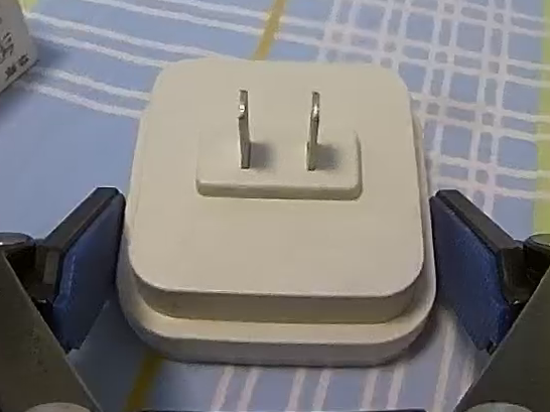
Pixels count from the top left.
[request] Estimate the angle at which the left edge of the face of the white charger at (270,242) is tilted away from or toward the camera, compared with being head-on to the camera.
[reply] 1 deg away from the camera.
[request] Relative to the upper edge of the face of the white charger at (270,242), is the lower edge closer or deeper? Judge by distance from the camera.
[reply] Closer.
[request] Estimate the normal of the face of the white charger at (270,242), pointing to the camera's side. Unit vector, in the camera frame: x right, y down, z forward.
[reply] [-0.02, -0.50, -0.86]
